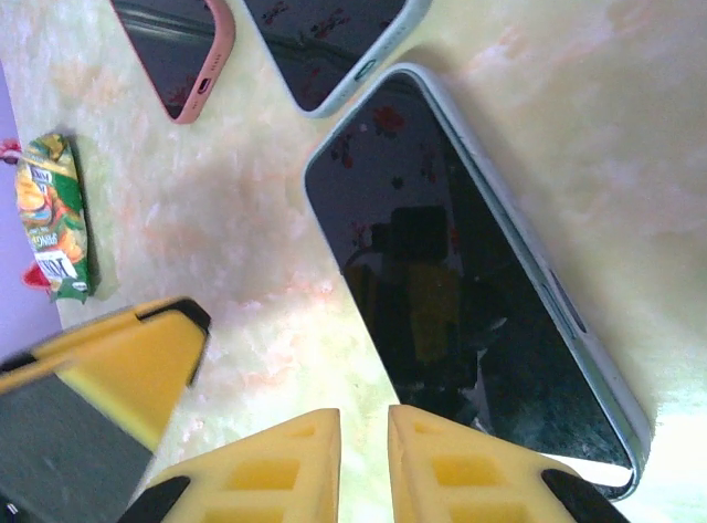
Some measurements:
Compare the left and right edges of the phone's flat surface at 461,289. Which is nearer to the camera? The right edge.
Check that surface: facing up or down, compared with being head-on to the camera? Down.
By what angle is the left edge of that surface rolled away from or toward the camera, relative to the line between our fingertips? 42 degrees away from the camera.
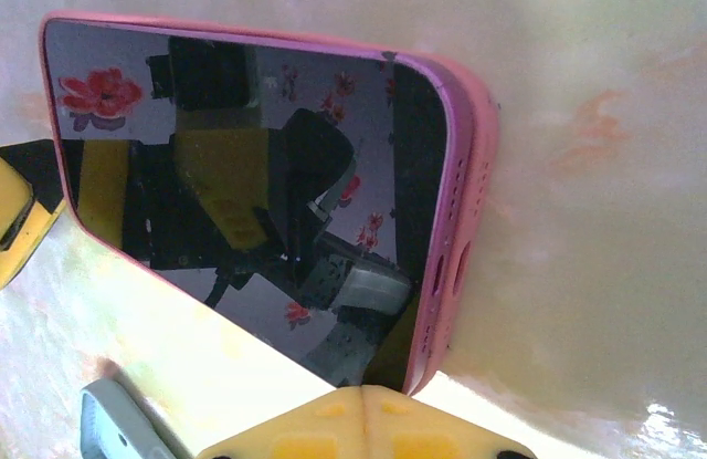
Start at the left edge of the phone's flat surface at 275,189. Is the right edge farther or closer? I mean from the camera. Closer.
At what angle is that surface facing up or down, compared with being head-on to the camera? 14 degrees down.
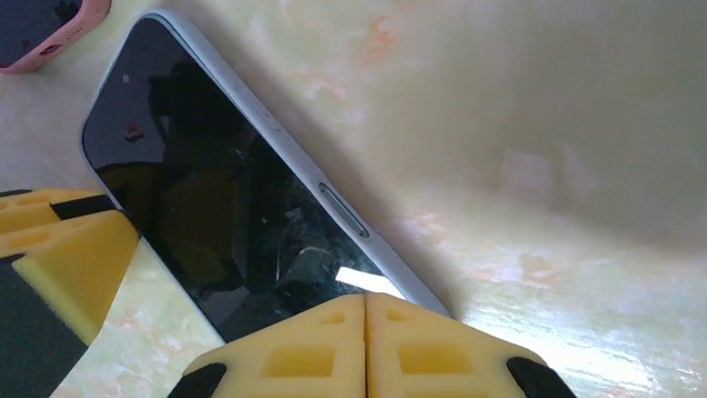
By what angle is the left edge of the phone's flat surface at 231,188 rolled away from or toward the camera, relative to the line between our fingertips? 22 degrees away from the camera.
